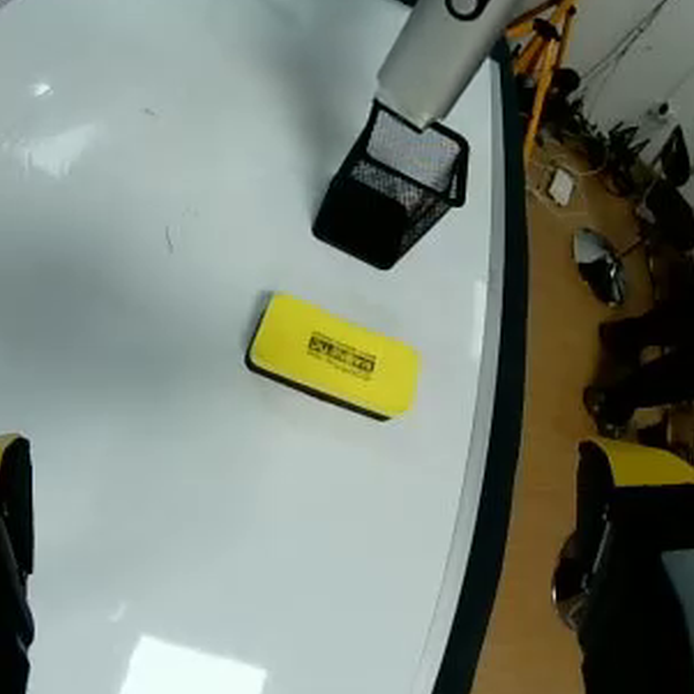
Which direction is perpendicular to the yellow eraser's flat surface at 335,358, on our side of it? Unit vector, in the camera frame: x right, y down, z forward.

x=0.35, y=-0.31, z=-0.88

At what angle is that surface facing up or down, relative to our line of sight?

Up by 18°.

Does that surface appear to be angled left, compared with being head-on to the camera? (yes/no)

No.

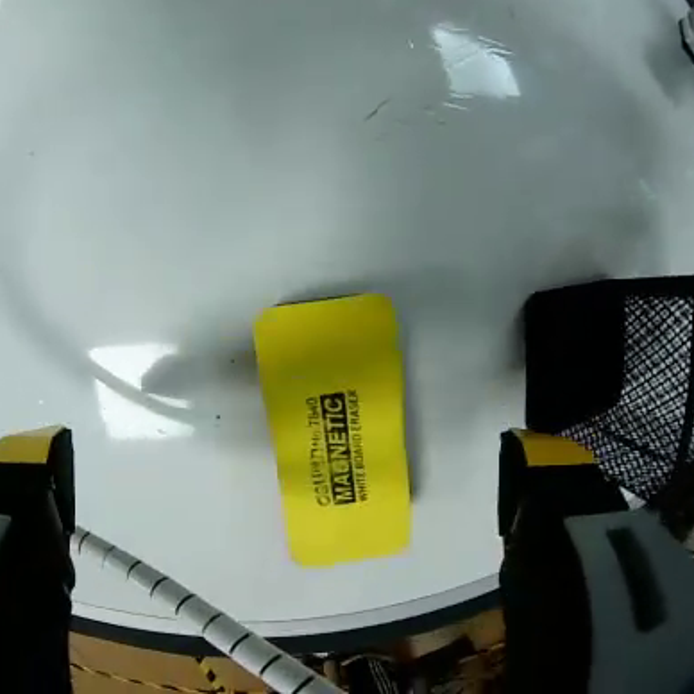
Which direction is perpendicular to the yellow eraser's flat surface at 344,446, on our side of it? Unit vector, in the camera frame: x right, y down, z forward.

x=0.11, y=0.16, z=-0.98

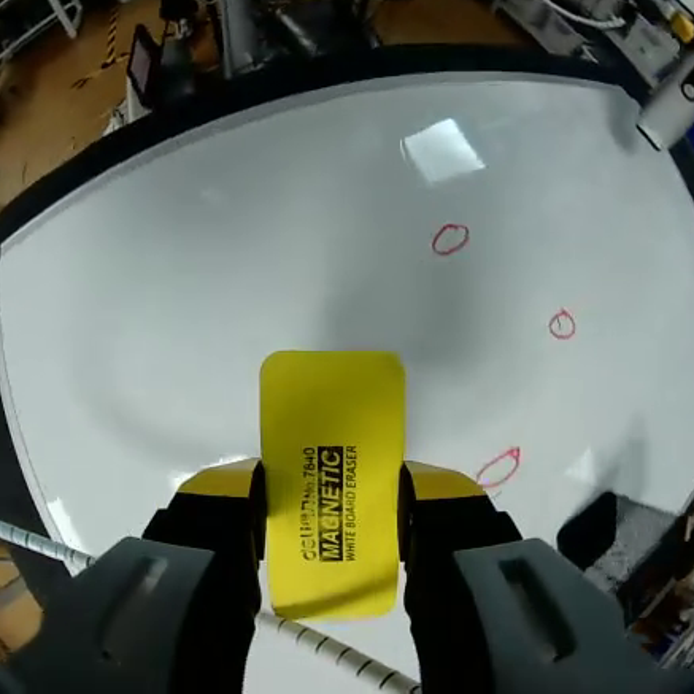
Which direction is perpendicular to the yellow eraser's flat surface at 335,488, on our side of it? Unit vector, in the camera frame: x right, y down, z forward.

x=0.05, y=-0.15, z=-0.99

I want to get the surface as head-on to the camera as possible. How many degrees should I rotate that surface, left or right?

Turn it left by 1°.

